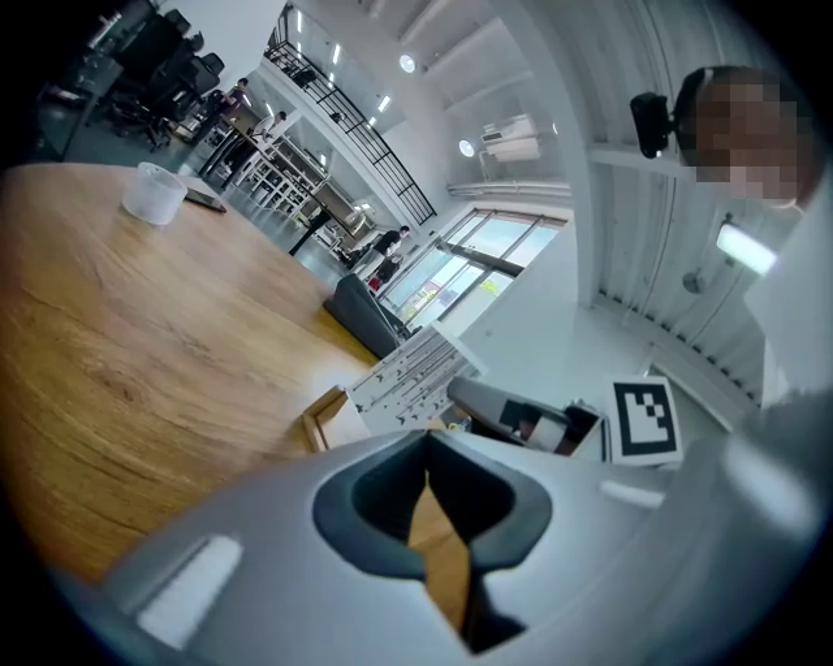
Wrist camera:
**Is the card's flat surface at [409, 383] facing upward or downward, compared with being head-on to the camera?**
Up.

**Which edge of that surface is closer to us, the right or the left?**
Right.

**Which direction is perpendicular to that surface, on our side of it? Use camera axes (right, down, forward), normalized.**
x=-0.22, y=-0.46, z=-0.86

